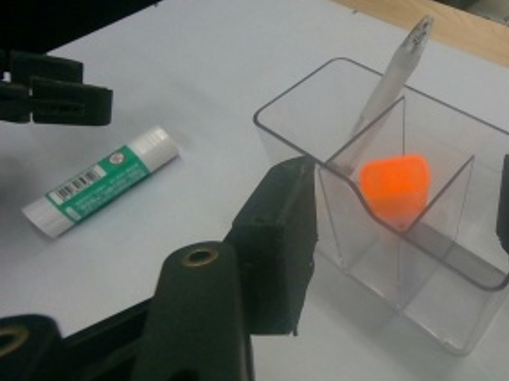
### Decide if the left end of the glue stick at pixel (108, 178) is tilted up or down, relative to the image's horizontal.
Down.

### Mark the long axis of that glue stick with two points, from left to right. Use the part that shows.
(35, 224) and (170, 139)

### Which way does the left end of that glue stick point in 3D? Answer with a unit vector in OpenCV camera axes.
[-0.75, 0.62, -0.25]

